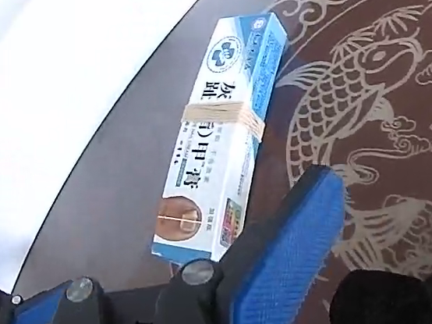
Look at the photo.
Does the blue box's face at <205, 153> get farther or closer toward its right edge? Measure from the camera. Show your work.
Normal (right, down, forward): [-0.56, -0.43, -0.71]
Result: Closer
